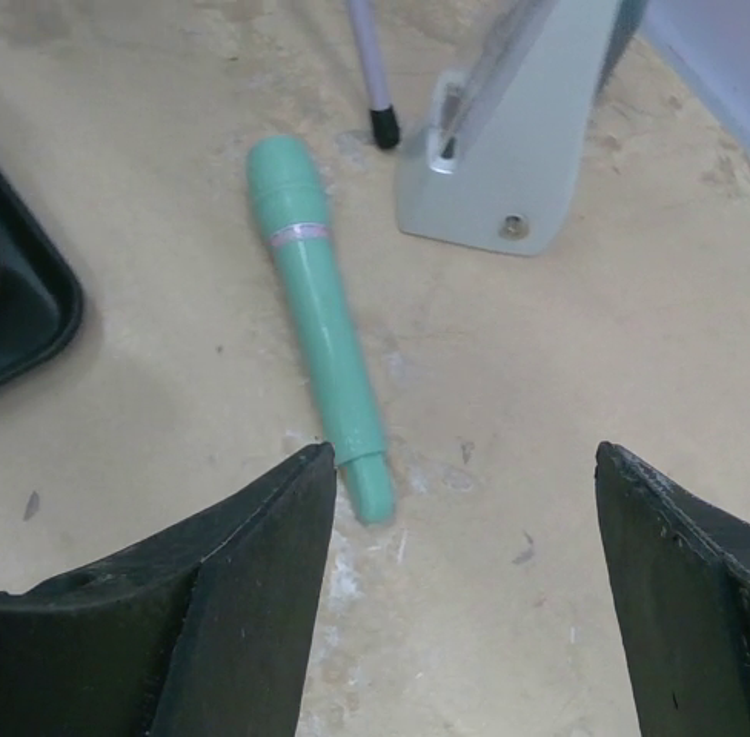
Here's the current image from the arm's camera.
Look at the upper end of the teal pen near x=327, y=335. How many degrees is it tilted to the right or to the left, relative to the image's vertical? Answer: 16° left
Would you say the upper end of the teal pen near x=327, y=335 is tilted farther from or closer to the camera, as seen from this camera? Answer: farther
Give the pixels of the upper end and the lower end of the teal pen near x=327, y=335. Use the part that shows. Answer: x=270, y=137 and x=382, y=522
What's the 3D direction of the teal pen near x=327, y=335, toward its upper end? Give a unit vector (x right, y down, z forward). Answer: (-0.28, -0.94, 0.20)
